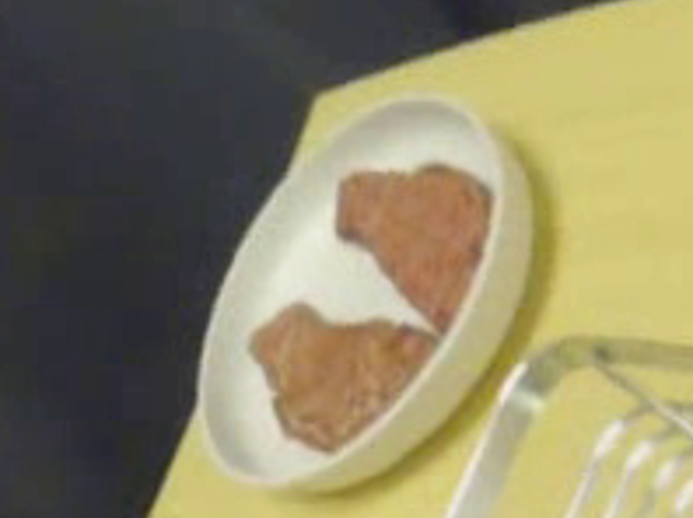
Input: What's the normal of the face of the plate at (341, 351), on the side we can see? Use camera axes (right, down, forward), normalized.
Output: x=-0.78, y=-0.44, z=-0.44
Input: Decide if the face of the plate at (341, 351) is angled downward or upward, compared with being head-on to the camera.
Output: Upward.
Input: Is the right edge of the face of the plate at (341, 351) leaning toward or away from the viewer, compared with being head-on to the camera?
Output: Toward the viewer.
